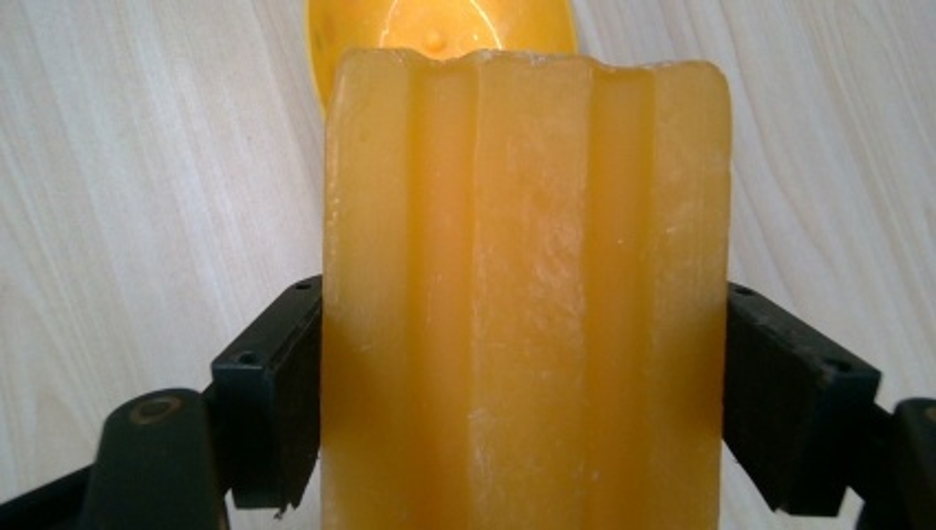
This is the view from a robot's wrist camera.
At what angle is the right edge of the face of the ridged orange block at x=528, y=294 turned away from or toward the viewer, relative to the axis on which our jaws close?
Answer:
0°
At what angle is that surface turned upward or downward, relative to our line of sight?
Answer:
down by 4°
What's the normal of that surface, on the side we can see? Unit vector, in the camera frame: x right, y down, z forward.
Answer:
x=0.01, y=0.01, z=-1.00
